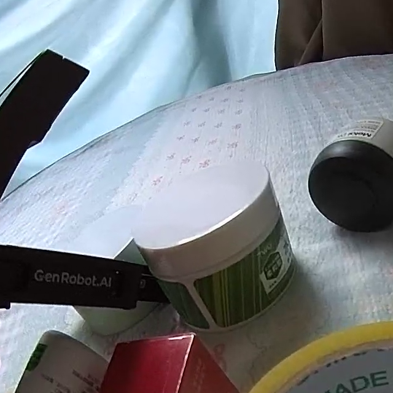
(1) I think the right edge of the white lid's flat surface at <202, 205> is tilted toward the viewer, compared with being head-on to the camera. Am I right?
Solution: Yes
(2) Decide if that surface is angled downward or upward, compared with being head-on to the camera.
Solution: Up
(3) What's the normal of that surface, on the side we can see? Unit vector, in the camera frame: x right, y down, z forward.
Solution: (-0.39, -0.81, -0.43)
